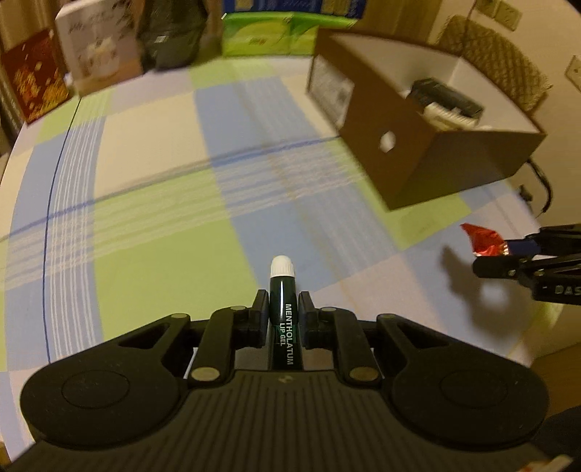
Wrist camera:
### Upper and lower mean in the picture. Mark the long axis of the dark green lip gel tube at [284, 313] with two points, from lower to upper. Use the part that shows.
[288, 370] and [280, 255]

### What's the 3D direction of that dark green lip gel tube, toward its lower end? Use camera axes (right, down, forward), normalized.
x=0.07, y=0.55, z=-0.83

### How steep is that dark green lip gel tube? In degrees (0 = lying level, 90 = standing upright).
27°.

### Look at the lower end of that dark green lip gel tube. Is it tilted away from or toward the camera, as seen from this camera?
Toward the camera.

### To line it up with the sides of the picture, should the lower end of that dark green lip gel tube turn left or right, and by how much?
Turn it left by 4°.

